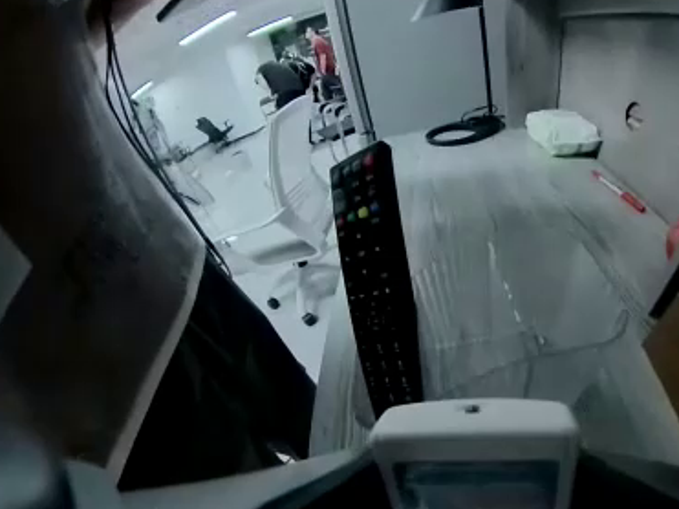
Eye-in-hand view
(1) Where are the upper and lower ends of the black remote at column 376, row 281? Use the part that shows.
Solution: column 361, row 142 and column 401, row 411
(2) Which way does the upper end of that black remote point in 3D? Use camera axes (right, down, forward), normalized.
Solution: [-0.12, -0.98, 0.17]
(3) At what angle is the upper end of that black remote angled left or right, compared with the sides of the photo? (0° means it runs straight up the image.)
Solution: 8° left
